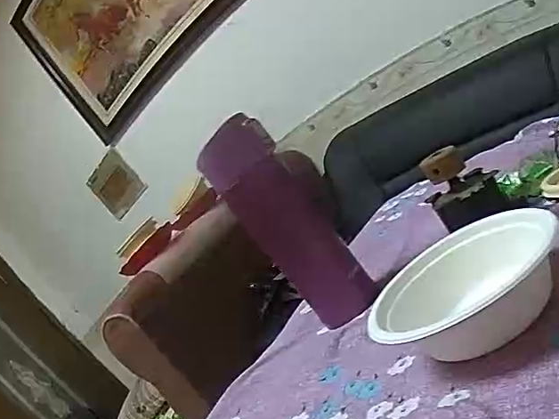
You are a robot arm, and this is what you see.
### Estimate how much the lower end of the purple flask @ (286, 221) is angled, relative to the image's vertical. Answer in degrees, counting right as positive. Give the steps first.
Ends: lower (357, 317); upper (217, 127)
Result: 36

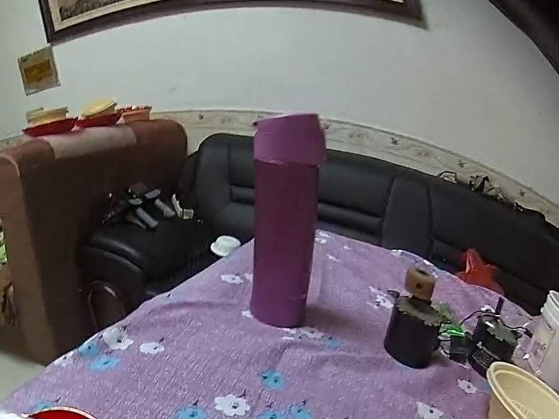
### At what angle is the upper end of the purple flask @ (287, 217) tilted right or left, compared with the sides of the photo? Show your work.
Ends: upper (287, 110); lower (277, 326)
Result: 3° right.

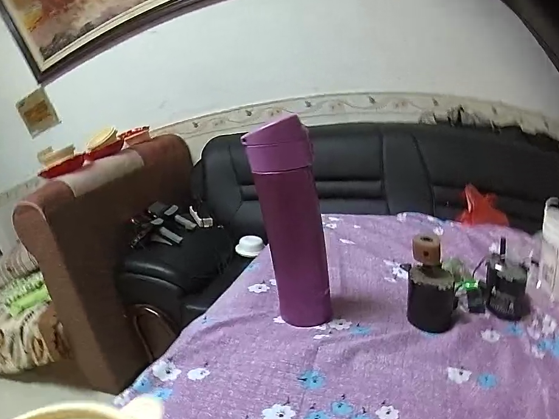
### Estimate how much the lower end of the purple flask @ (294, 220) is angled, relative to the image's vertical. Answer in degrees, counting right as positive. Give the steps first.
Ends: lower (305, 327); upper (270, 115)
Result: 9

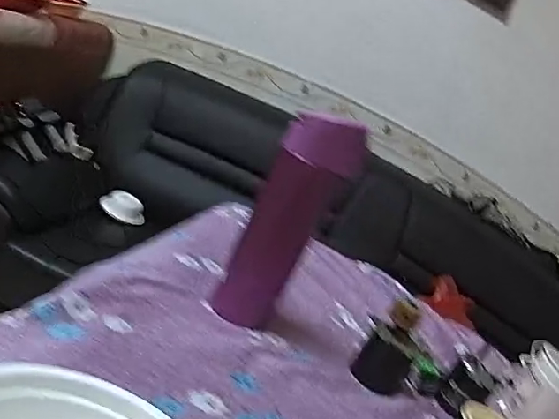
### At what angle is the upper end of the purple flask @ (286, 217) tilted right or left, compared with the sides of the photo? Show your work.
Ends: upper (341, 113); lower (230, 321)
Result: 28° right.

